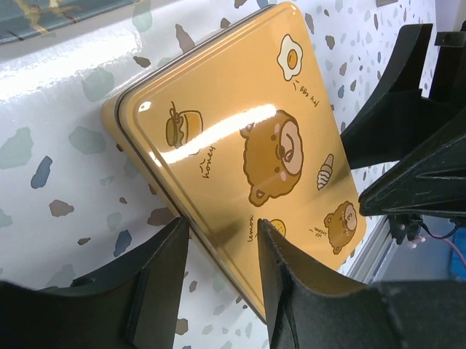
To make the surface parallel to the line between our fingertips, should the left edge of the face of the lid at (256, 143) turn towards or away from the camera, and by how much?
turn it away from the camera by 36°

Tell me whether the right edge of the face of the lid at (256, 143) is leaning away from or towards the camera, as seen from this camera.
away

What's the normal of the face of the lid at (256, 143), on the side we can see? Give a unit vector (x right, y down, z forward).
(0.59, 0.14, -0.80)

